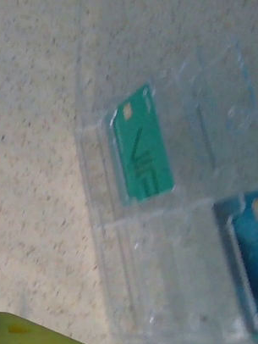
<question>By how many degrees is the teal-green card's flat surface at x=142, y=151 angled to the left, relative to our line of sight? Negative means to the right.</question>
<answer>45</answer>
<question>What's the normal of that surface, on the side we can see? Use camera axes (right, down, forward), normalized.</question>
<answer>(-0.72, -0.04, -0.69)</answer>
